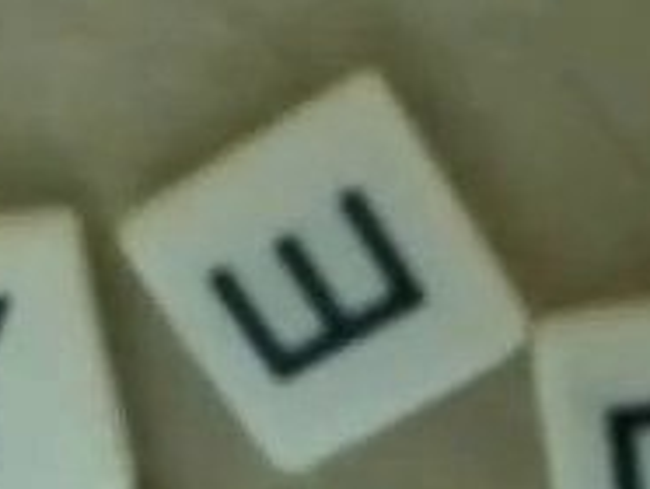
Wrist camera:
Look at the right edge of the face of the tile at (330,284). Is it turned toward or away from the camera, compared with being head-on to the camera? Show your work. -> Normal (right, down, forward): x=-0.15, y=0.32, z=-0.93
Result: Toward.
